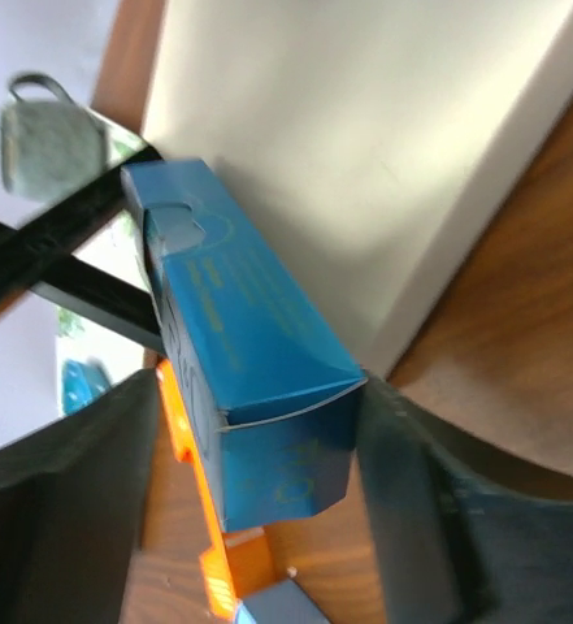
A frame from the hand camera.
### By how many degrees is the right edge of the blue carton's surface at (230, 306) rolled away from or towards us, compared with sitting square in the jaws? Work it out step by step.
Normal (right, down, forward): (0.06, -0.82, -0.56)
Line between the fingertips: (1.00, 0.00, 0.06)
Result: 2 degrees away from us

